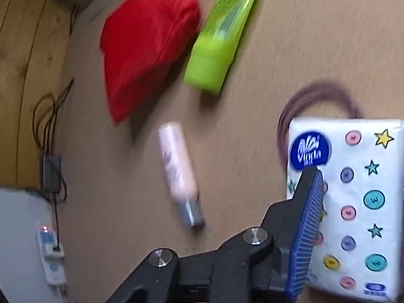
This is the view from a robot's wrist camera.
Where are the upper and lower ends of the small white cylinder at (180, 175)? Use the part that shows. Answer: (168, 122) and (196, 227)
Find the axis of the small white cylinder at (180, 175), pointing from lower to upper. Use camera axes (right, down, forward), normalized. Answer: x=-0.24, y=-0.94, z=0.26
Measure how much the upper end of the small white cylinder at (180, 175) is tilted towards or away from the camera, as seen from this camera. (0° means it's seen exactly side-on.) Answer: 12° away from the camera
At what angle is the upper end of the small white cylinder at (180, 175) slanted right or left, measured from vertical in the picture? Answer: 15° left
